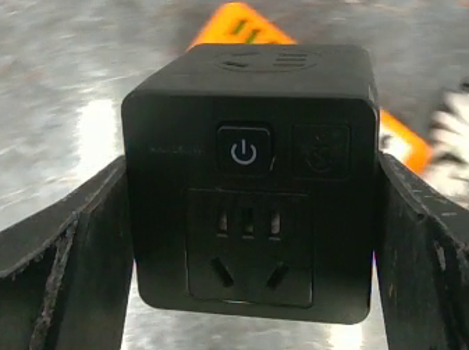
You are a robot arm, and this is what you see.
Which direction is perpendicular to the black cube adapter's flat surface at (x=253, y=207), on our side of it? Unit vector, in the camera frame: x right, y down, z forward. [-0.17, 0.32, -0.93]
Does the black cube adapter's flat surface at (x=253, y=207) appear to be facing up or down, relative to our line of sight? Down
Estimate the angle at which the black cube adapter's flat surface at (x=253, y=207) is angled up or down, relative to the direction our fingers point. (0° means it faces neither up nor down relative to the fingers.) 39° up
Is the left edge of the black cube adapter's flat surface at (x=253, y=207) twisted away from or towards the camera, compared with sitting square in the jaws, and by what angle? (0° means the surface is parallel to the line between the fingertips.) 7° away
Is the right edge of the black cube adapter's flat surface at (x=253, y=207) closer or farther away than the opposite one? Closer
